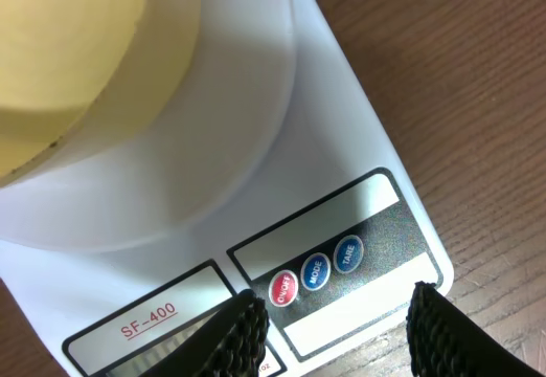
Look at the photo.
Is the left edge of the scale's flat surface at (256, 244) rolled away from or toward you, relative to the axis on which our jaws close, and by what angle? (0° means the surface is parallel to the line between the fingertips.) 4° toward
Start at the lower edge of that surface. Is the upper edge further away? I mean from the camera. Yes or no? no
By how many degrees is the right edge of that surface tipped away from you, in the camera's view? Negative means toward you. -9
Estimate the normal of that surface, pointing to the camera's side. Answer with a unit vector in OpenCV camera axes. [-0.11, 0.15, -0.98]
